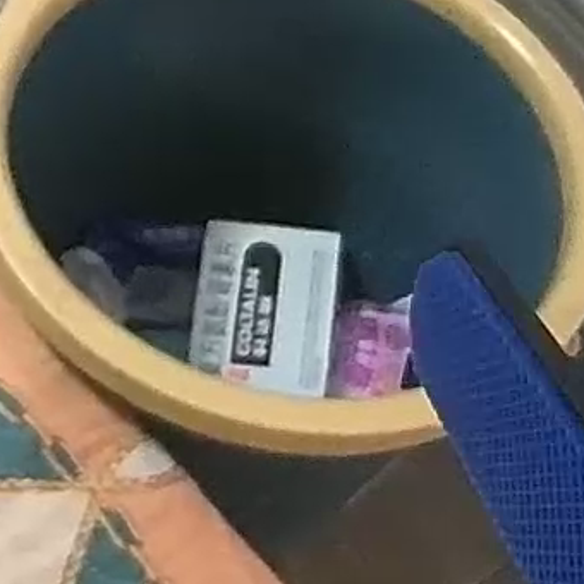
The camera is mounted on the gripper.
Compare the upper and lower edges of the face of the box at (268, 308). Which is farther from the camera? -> upper
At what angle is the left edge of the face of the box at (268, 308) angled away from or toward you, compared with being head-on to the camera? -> 5° toward
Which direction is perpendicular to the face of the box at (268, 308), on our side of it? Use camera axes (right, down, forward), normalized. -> [0.11, -0.21, -0.97]
